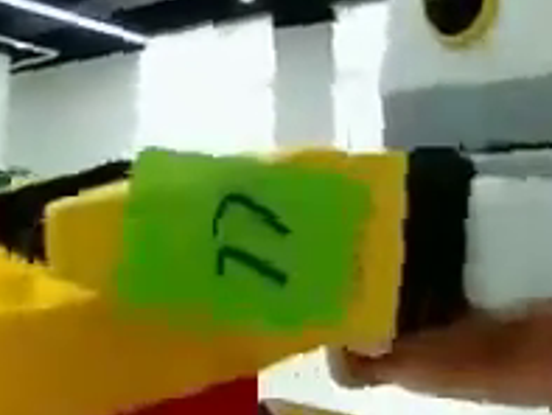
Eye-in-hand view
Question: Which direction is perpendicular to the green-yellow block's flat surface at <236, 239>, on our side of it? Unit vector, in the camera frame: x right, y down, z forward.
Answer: x=0.34, y=0.03, z=-0.94

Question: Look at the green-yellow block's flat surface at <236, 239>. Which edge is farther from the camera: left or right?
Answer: the right edge

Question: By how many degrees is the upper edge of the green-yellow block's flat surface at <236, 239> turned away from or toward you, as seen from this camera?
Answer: toward me by 5 degrees

